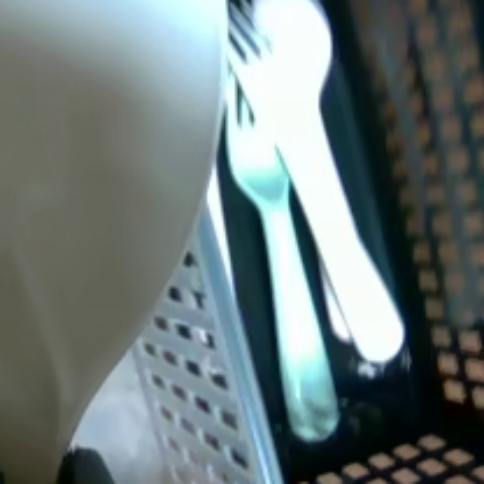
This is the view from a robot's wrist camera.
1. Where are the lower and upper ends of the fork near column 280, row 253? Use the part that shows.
column 325, row 440 and column 235, row 76
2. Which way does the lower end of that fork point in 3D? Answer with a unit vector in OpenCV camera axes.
[0.23, 0.96, 0.15]
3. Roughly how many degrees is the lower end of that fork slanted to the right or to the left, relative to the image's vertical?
to the right by 14°
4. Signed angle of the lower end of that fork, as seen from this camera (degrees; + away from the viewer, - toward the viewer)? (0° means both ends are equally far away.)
10
